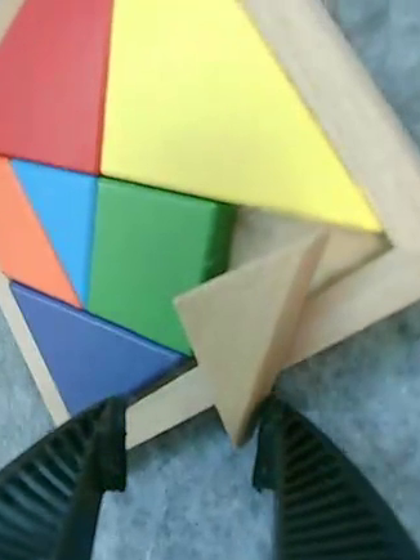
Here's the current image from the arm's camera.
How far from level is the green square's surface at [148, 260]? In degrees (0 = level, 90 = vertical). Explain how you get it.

Normal (right, down, forward): x=-0.57, y=0.14, z=-0.81
Up: x=-0.58, y=0.13, z=-0.80
Result: 1 degree.

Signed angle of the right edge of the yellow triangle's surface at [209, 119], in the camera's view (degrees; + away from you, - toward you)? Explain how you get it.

Normal (right, down, forward): x=-0.56, y=0.12, z=-0.82
Result: -35

